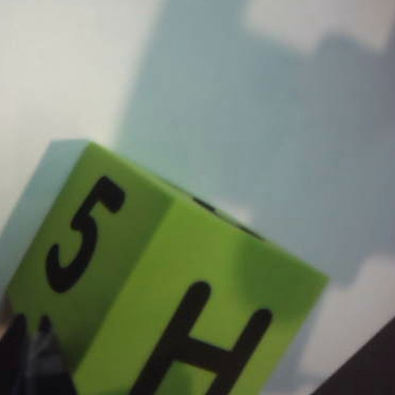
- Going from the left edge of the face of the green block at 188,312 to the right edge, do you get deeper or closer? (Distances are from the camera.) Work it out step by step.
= Normal (right, down, forward): [0.55, 0.29, -0.78]
Result: deeper
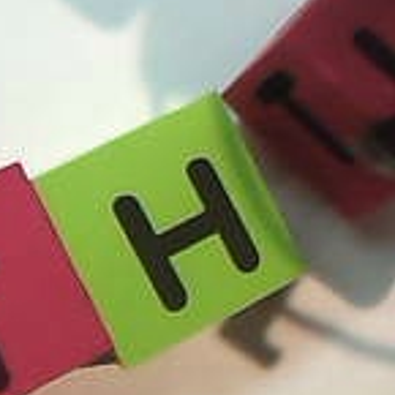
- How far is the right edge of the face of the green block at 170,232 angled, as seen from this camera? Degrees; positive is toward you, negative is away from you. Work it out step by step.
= Normal (right, down, forward): [0.11, -0.07, -0.99]
Result: -5
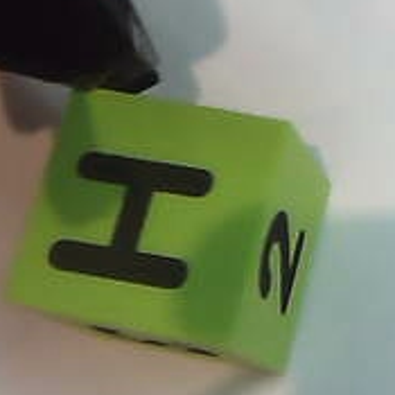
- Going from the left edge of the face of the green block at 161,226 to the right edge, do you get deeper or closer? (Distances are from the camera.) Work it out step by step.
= Normal (right, down, forward): [-0.24, -0.28, -0.93]
Result: closer
